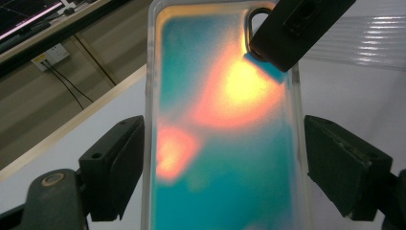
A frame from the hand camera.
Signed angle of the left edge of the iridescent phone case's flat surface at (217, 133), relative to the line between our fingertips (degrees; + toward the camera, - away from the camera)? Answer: -1
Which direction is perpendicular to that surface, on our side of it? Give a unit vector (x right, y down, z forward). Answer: (-0.01, -0.20, -0.98)
